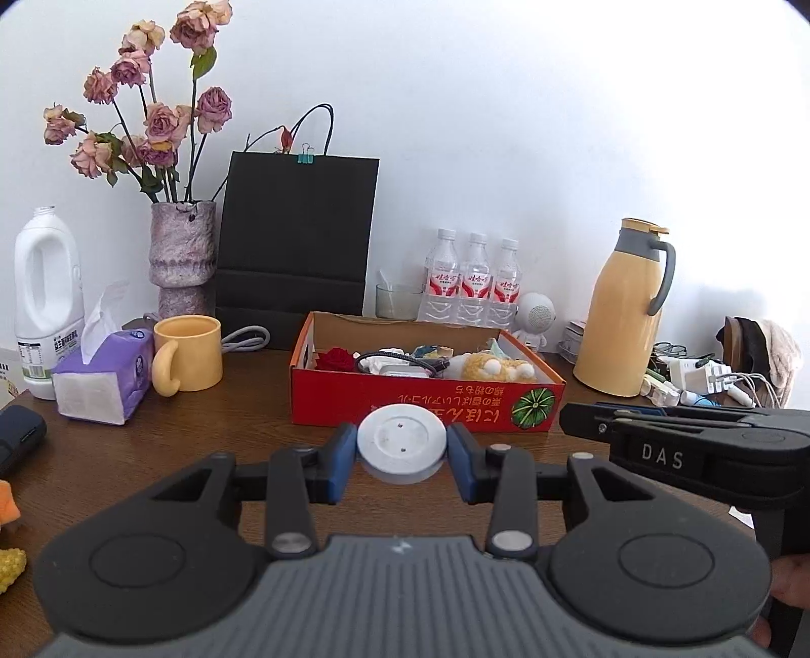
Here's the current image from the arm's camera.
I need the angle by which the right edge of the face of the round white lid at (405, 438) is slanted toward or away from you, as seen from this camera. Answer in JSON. {"direction": "toward", "degrees": 1}
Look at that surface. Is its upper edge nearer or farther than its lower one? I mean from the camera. Farther
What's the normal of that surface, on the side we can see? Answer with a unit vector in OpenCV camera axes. (-0.02, -0.85, -0.53)
